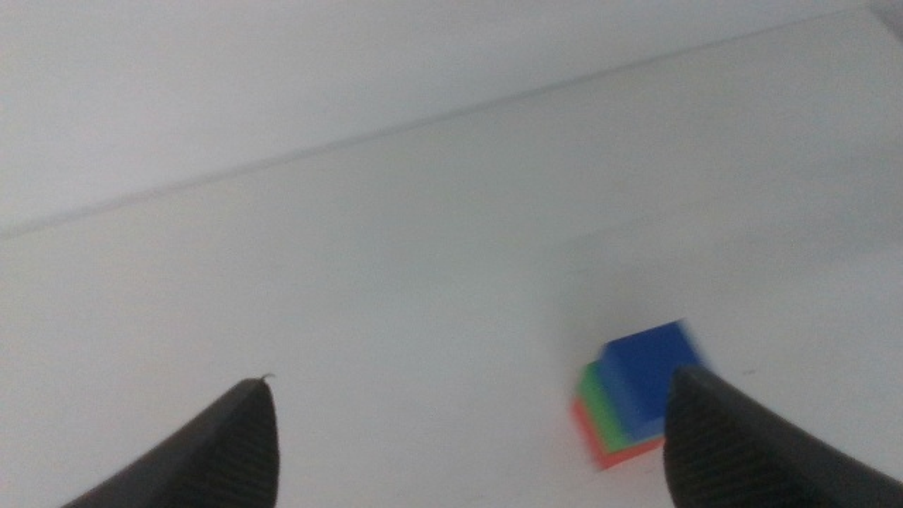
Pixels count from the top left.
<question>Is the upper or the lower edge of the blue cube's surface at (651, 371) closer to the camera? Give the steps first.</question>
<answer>Normal (right, down, forward): (-0.07, -0.50, -0.86)
Result: the lower edge</answer>
